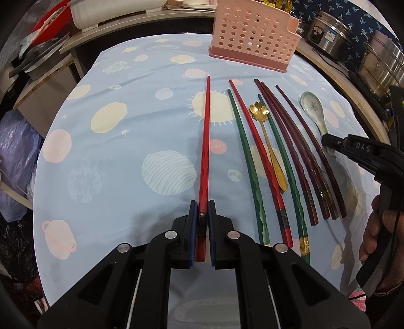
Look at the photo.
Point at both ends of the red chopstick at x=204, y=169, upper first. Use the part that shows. x=208, y=75 and x=200, y=262
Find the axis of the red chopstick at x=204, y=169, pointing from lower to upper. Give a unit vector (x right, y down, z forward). [0.05, -0.86, 0.52]
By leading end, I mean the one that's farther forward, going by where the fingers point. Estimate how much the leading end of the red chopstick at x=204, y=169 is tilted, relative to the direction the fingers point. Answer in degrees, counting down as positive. -44
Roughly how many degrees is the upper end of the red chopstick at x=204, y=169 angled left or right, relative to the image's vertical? right by 2 deg
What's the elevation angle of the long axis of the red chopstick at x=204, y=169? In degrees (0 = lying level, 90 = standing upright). 3 deg
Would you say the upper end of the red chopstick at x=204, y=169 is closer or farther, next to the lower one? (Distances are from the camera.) farther
